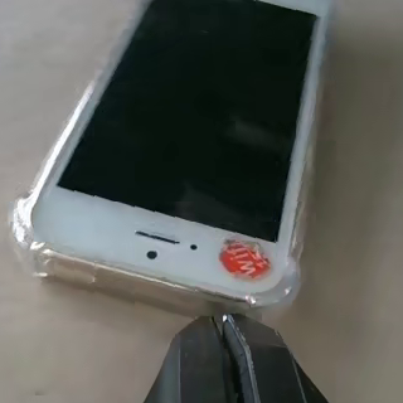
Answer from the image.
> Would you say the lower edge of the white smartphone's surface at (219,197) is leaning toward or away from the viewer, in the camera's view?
Toward the viewer
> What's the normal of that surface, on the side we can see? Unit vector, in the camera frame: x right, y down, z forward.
x=0.09, y=-0.62, z=-0.78
